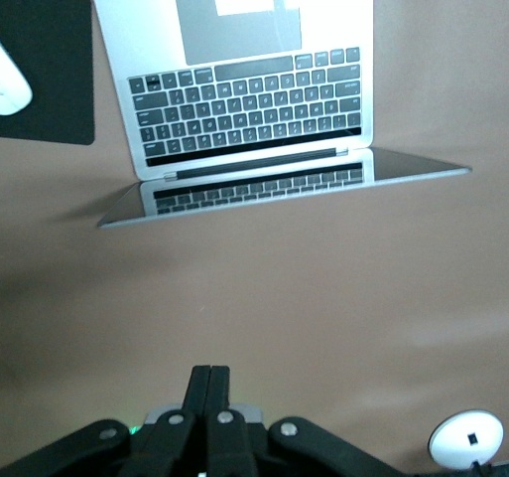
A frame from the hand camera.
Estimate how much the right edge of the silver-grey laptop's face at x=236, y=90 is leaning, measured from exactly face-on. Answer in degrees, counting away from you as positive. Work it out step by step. Normal (right, down, forward): x=0.14, y=0.37, z=-0.92
Result: 6
